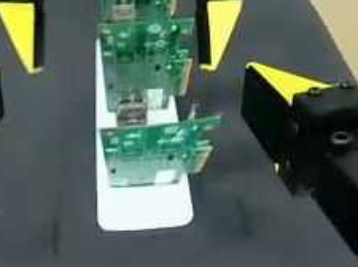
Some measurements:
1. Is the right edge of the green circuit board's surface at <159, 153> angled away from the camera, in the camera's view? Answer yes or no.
Yes
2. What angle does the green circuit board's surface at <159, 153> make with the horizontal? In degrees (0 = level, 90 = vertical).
89 degrees
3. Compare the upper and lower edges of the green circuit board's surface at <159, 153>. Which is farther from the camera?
Lower
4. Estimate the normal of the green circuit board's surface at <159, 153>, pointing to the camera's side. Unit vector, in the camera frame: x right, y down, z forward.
[0.15, 0.90, -0.41]
